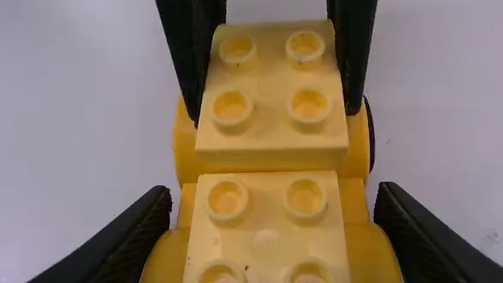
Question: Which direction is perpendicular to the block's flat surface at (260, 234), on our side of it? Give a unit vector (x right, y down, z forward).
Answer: (-0.13, -0.49, -0.86)

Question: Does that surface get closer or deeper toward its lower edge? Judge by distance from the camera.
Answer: closer

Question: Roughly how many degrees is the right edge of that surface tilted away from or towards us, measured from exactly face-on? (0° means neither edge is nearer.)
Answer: 7° towards

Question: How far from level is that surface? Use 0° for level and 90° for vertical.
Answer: 1°

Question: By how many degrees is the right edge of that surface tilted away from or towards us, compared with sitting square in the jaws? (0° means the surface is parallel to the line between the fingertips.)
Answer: 3° towards

